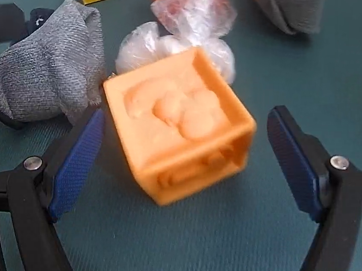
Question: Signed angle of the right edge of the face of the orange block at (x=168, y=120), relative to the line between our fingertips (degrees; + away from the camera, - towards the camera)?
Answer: -4

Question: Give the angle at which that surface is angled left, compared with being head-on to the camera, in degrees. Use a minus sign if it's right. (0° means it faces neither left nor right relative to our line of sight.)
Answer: 8

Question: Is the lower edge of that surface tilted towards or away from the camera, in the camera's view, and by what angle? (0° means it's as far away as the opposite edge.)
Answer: 28 deg towards.

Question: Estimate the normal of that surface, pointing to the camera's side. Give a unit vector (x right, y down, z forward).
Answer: [-0.09, -0.42, -0.90]

